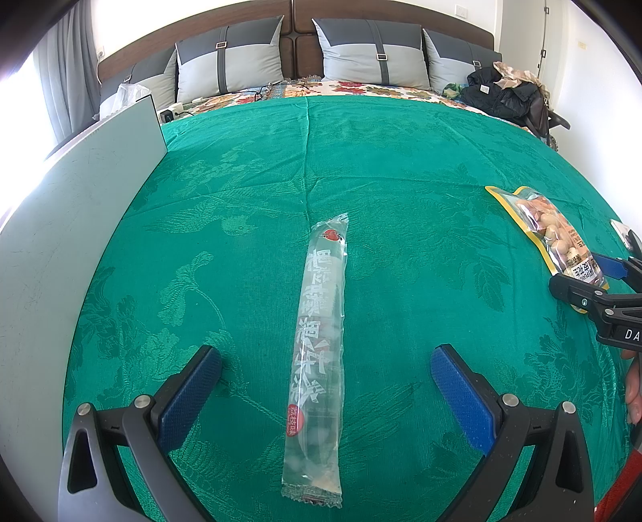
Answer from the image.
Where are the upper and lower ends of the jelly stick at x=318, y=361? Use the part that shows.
x=329, y=212 and x=308, y=506
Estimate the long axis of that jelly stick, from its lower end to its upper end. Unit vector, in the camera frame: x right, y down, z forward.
x=0.07, y=-0.79, z=0.61
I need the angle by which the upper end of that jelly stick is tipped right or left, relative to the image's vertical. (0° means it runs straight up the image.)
right by 4 deg
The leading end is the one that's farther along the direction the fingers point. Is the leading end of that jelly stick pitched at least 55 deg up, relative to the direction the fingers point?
no
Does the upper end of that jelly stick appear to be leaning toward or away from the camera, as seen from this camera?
away
